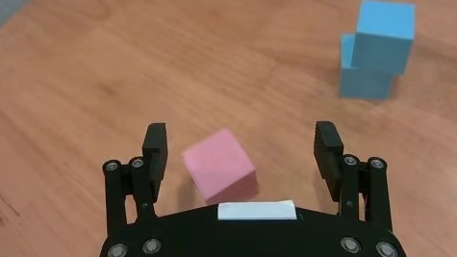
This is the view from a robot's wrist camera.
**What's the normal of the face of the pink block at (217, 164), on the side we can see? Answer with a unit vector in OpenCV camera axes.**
[-0.12, -0.52, -0.85]

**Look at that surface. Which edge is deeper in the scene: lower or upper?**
The upper edge.

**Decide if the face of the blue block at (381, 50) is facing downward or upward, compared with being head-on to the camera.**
Downward.

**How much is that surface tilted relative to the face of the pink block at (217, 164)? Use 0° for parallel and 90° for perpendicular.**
88°.

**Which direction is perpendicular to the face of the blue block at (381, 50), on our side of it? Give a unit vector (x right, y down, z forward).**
[-0.32, 0.82, -0.48]

